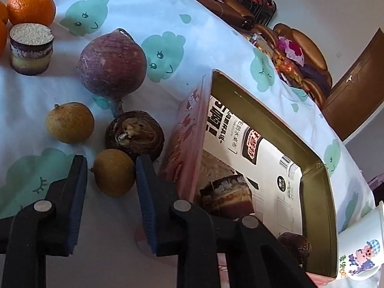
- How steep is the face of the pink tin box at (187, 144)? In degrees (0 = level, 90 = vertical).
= 86°
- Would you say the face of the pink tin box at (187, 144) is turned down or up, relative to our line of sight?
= up
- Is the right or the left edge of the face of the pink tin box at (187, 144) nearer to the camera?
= the right edge
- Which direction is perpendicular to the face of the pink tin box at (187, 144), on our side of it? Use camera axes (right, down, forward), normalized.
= x=-0.76, y=-0.52, z=-0.40
